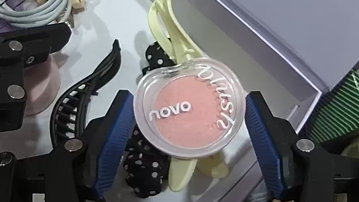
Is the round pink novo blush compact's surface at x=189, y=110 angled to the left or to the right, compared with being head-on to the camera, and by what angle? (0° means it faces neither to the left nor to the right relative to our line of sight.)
Left by 4 degrees.
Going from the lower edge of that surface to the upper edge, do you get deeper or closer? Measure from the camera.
Deeper.
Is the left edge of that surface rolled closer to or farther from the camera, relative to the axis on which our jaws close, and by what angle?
Farther by 4 degrees.
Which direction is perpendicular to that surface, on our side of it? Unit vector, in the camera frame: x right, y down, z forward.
(-0.10, -0.30, -0.95)
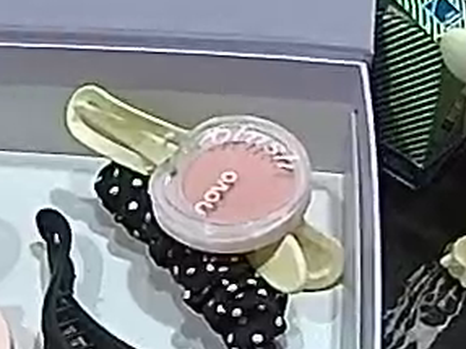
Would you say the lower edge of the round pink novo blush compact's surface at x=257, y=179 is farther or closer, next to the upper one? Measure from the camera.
Closer.
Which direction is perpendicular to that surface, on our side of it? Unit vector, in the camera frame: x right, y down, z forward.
(-0.06, -0.66, -0.75)
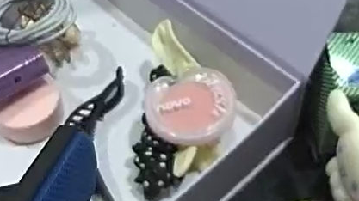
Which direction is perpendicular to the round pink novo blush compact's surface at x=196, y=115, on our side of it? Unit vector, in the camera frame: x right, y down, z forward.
(-0.12, -0.60, -0.79)
